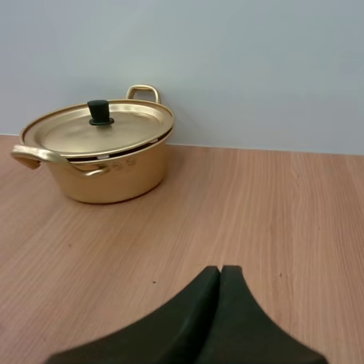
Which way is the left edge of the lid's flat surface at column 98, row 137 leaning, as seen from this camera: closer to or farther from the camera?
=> Farther.
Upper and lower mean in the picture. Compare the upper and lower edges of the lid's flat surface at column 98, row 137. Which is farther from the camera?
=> Upper.
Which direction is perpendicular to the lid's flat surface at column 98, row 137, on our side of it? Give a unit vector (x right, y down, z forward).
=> x=-0.11, y=-0.85, z=-0.52
